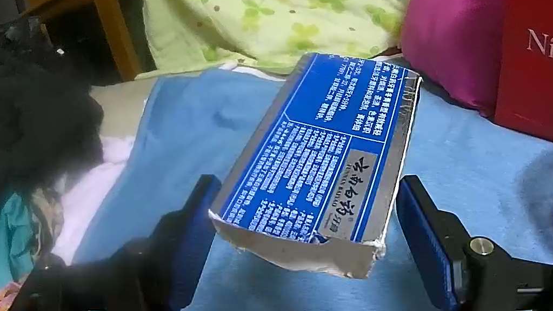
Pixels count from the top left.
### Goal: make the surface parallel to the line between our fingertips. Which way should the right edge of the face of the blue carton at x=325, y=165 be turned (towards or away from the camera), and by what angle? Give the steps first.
Normal (right, down, forward): x=-0.14, y=-0.61, z=-0.78
Line between the fingertips: x=1.00, y=0.01, z=-0.07
Result: turn it 5° away from the camera

